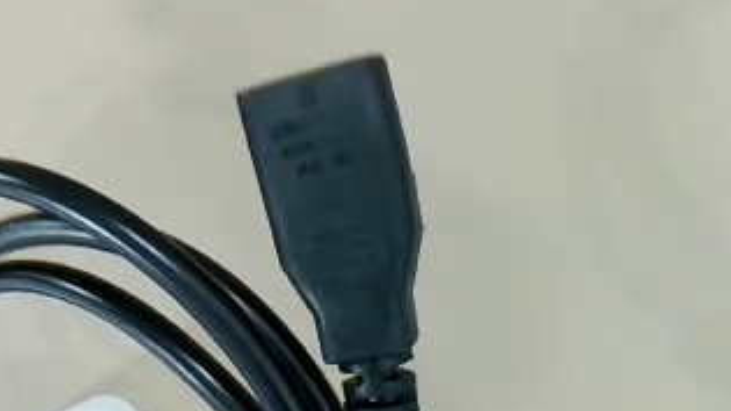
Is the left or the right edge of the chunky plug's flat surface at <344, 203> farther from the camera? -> the left edge
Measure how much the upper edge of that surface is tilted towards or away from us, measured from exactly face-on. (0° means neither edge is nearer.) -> towards us by 8°
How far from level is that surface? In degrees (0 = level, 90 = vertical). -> 11°
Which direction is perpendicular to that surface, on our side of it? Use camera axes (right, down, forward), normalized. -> [-0.11, 0.13, -0.98]
